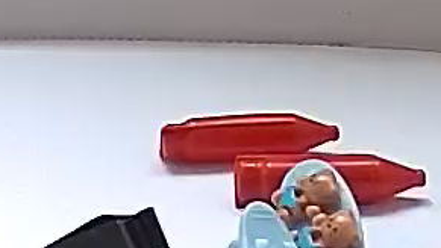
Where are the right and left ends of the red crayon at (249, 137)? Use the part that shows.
(338, 129) and (160, 145)
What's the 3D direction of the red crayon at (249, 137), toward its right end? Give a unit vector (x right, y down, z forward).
x=0.98, y=-0.09, z=0.15
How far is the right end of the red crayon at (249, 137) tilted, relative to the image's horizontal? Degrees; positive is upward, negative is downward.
5
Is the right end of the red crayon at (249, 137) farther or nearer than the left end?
farther
